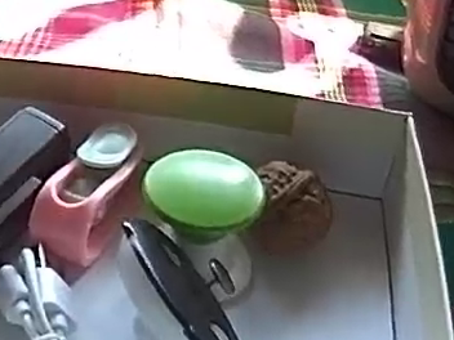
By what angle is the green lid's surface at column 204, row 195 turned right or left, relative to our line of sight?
right by 7 degrees
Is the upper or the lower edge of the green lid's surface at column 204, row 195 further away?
upper
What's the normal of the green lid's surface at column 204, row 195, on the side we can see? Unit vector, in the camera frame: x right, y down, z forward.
x=0.10, y=-0.75, z=-0.65
